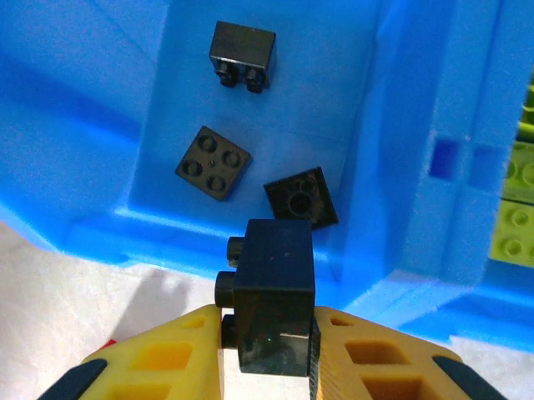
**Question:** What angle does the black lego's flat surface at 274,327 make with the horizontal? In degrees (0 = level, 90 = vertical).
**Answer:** 21 degrees

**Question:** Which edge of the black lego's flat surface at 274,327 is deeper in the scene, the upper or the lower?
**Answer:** lower

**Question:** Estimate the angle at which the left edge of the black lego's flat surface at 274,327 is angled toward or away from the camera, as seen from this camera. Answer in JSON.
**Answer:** {"direction": "away", "degrees": 5}

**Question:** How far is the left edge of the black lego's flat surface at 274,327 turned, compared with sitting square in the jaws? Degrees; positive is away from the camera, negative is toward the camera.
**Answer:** 5

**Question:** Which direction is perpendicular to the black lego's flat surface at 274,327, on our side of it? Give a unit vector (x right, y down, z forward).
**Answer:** (-0.08, 0.37, -0.93)

